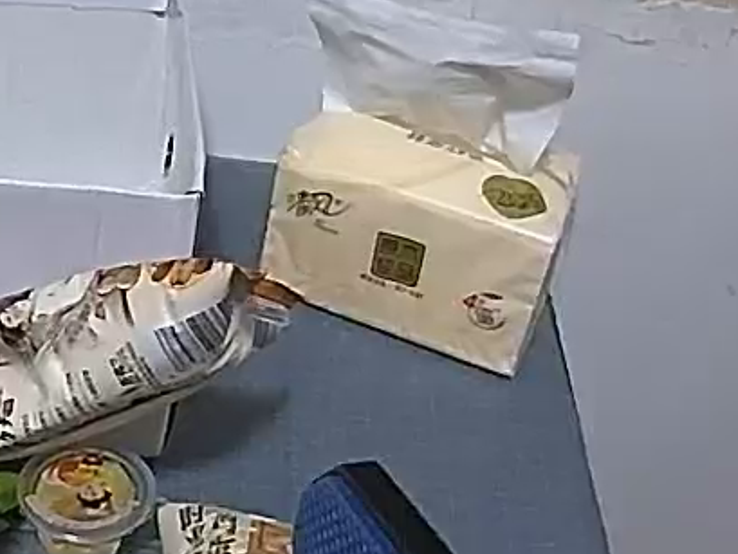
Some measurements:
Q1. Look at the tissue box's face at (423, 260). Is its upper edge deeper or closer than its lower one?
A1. closer

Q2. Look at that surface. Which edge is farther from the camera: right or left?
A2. the left edge

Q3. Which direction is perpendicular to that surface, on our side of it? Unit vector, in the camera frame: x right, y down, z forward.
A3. (-0.31, 0.47, -0.83)

